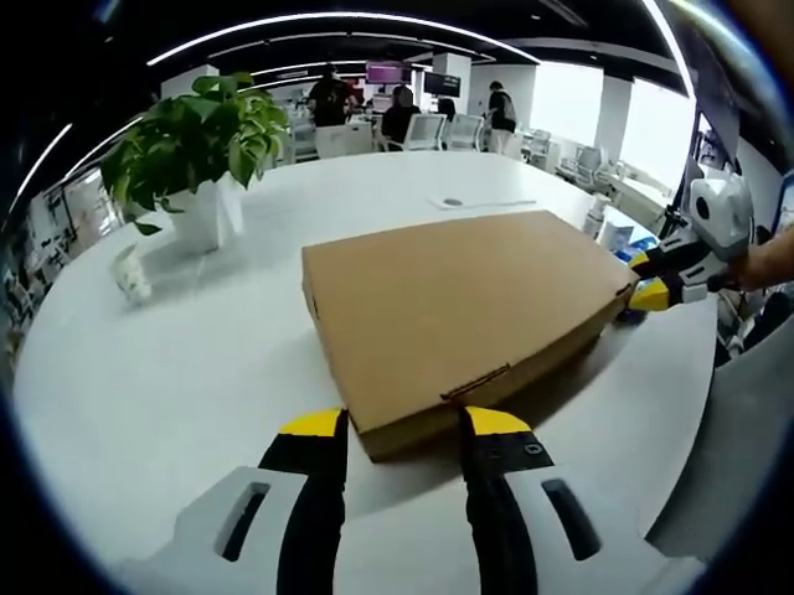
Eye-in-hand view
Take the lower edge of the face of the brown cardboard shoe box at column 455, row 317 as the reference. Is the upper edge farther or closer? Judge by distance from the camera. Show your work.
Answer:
Normal (right, down, forward): (0.01, -0.74, -0.67)
Result: Farther
